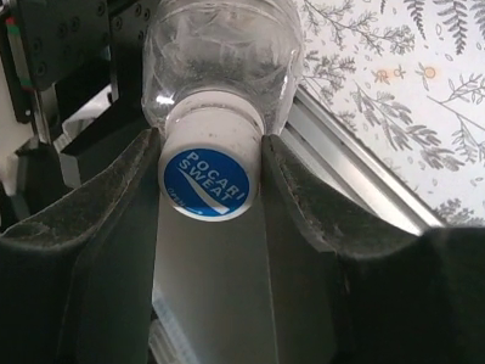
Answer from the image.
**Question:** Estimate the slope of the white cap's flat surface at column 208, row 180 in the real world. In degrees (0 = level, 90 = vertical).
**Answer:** 49°.

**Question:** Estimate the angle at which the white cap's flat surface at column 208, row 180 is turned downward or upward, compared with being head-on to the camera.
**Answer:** Downward by 32°.

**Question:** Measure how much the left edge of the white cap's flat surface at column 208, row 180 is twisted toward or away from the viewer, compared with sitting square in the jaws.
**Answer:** Away from the viewer by 5°.

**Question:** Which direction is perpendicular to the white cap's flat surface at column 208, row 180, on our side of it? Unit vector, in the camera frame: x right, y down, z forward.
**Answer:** [-0.04, 0.53, -0.85]

